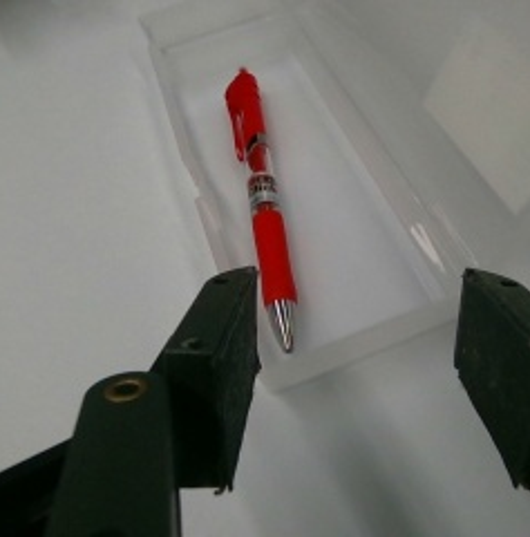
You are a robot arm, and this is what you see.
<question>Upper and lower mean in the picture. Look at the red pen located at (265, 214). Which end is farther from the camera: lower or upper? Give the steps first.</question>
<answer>Ends: lower (290, 351); upper (240, 68)
Axis, upper to lower (right, down, forward): x=0.14, y=0.84, z=-0.52
Result: The upper end</answer>
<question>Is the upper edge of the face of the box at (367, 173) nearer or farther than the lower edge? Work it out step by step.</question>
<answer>Normal (right, down, forward): x=-0.20, y=-0.53, z=-0.83
Result: Farther</answer>
